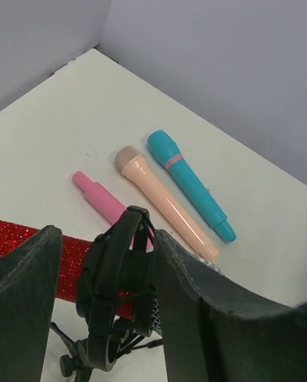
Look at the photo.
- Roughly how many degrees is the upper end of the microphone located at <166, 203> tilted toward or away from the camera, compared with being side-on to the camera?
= 5 degrees away.
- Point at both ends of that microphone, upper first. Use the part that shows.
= <119, 150> and <214, 258>
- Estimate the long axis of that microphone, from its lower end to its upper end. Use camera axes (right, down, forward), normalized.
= [-0.65, -0.74, 0.13]
